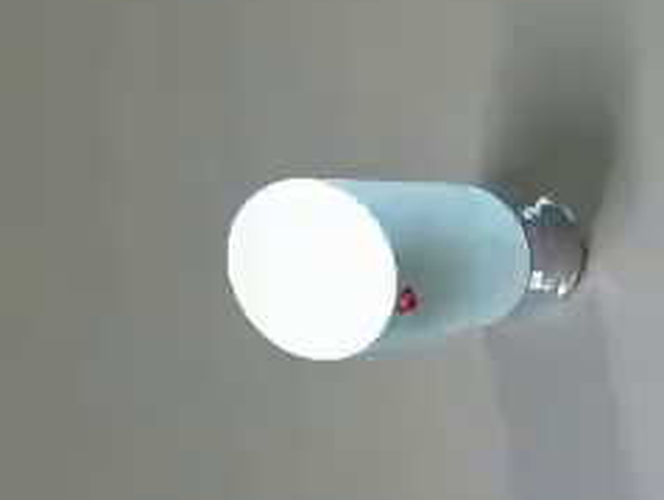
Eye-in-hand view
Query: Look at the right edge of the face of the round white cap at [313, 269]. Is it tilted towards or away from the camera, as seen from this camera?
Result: towards
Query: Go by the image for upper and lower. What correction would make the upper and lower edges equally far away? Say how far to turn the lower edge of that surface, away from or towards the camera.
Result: turn it towards the camera by 5 deg
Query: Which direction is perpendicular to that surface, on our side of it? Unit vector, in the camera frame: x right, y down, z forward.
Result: (-0.45, 0.06, -0.89)
